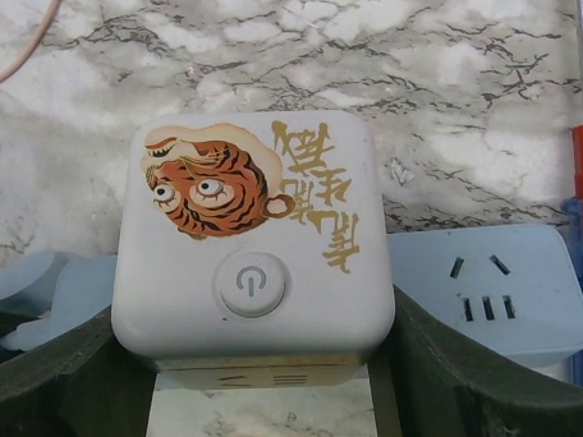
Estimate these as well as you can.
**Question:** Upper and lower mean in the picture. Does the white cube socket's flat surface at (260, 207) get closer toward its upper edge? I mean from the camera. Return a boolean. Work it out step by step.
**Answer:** Normal (right, down, forward): (0.01, -0.50, -0.86)
Result: False

